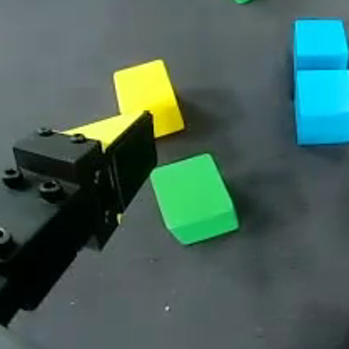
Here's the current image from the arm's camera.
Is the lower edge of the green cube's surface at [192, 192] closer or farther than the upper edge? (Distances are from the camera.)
Closer.

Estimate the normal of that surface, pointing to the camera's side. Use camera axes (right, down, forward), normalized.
(-0.21, -0.40, -0.89)

